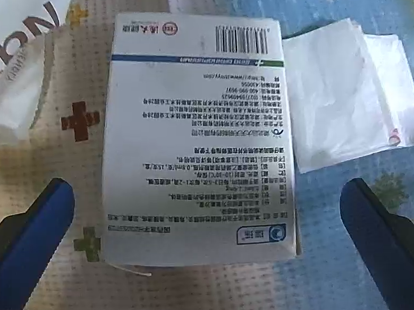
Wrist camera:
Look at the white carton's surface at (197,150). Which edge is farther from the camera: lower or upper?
upper
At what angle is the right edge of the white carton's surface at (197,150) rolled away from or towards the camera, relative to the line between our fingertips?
away by 6 degrees
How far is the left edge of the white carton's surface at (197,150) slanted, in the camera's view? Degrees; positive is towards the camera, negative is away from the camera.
6
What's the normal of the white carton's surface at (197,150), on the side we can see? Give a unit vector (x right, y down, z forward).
[0.13, -0.15, -0.98]
